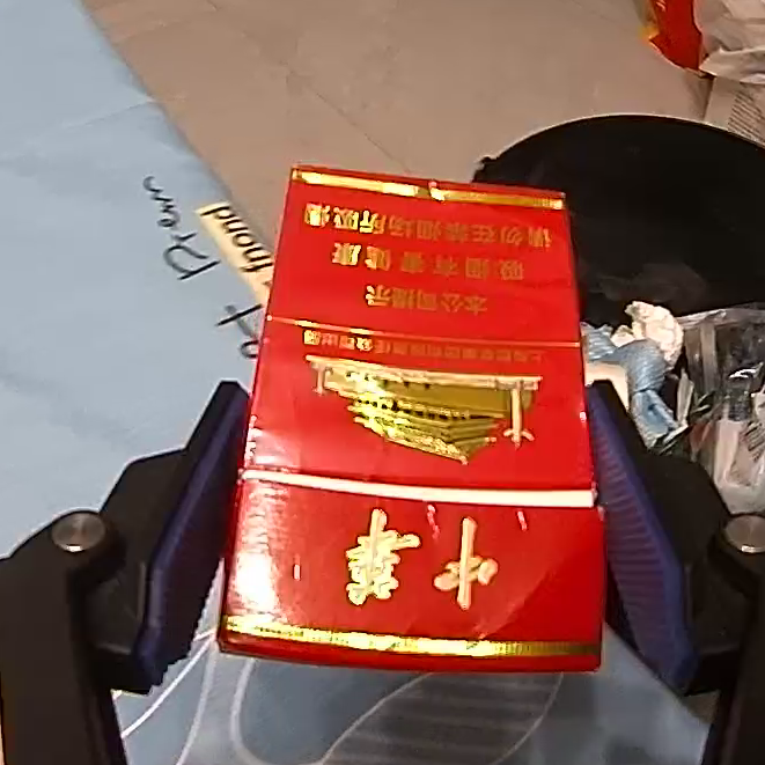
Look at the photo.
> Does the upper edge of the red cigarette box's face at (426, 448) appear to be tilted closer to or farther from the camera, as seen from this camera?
Farther
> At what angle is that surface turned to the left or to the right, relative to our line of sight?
6° right
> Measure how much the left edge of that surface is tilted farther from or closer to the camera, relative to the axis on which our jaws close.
4° closer
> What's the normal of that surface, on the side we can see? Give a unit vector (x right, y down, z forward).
(0.05, -0.43, -0.90)
